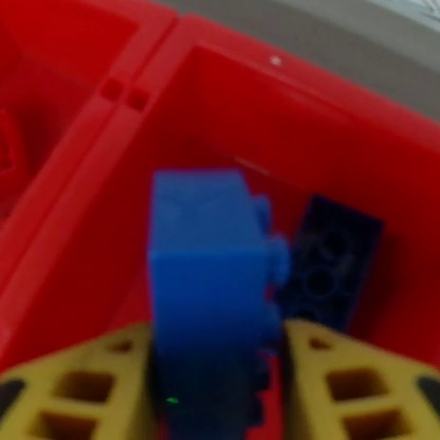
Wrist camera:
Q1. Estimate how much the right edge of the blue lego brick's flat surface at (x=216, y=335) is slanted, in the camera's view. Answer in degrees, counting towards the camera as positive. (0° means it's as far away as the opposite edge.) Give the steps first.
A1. Normal (right, down, forward): [0.08, 0.42, -0.90]
Result: -5

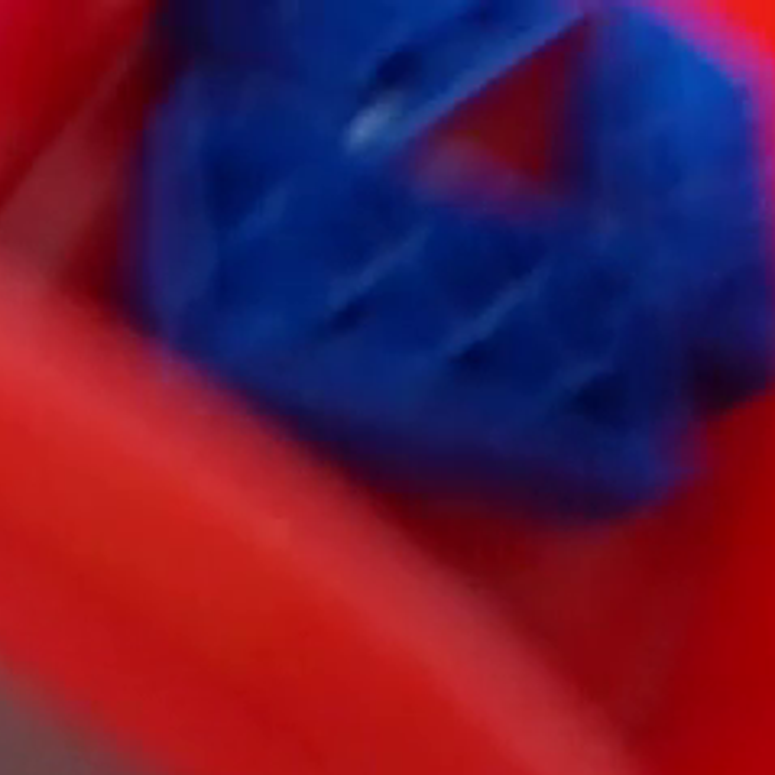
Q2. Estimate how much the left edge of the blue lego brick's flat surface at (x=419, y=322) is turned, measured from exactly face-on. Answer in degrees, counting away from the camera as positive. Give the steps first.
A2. Normal (right, down, forward): [0.47, -0.32, -0.82]
Result: -32

